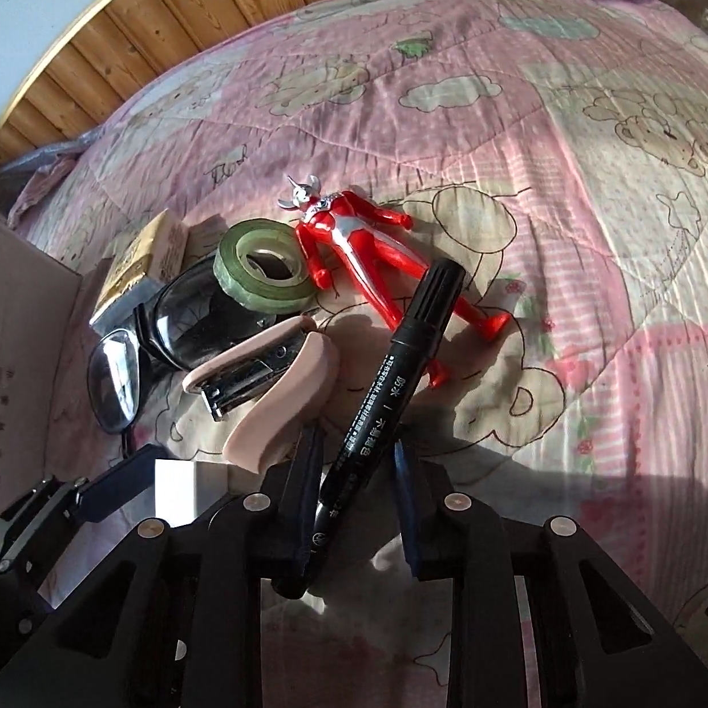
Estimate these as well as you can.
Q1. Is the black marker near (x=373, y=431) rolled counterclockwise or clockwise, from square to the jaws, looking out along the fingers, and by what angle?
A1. Clockwise by 26 degrees.

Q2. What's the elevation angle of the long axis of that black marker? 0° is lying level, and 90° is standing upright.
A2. 6 degrees.

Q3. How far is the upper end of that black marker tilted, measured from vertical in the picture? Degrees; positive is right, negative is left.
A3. 26

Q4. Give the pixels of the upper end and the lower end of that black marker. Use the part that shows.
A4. (x=450, y=259) and (x=286, y=596)

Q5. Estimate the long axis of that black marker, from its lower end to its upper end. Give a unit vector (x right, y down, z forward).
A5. x=0.42, y=-0.90, z=0.04

